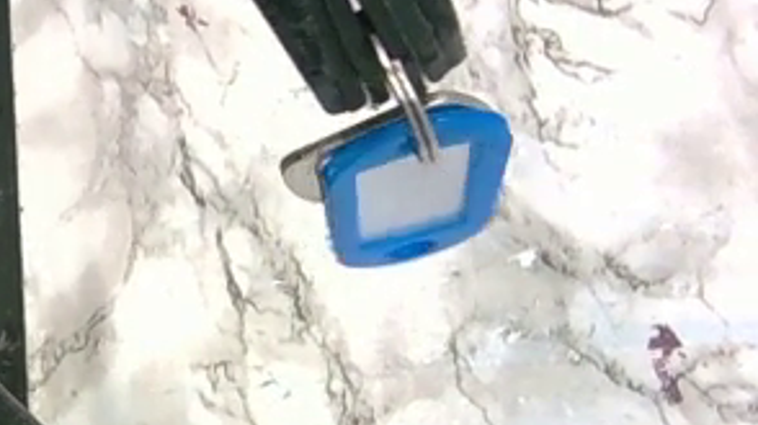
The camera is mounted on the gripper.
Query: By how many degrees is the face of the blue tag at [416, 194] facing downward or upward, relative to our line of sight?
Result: 53° down
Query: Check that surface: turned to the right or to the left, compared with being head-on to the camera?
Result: right
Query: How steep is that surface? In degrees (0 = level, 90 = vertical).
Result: 74°
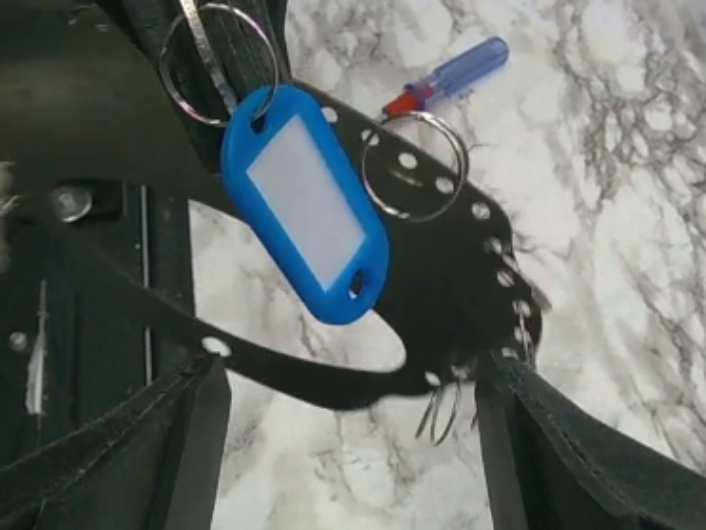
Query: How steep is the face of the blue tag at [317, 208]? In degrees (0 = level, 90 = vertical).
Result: 52°
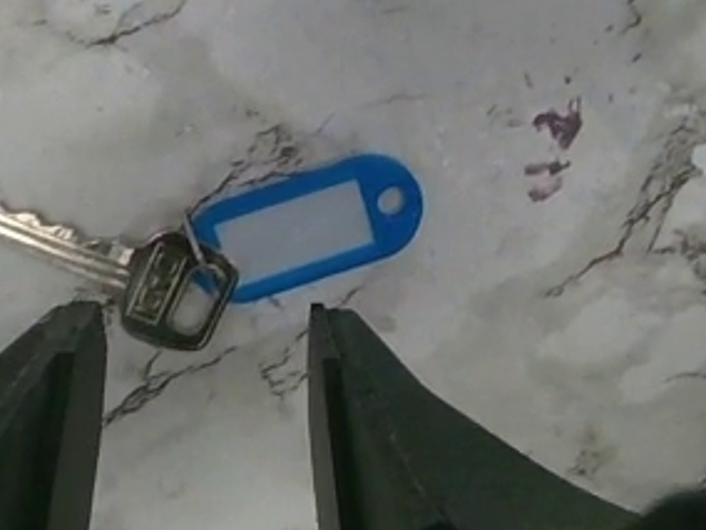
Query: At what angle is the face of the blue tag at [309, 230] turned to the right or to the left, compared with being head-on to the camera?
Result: 9° right
